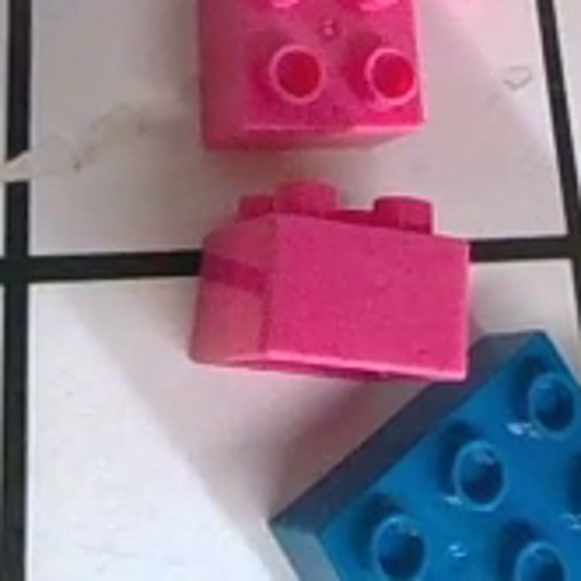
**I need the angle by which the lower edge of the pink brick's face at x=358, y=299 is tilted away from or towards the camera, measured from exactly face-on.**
3 deg towards

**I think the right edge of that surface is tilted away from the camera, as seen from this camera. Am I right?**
yes

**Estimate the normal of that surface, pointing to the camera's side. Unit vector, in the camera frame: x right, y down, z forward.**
(0.31, -0.05, -0.95)

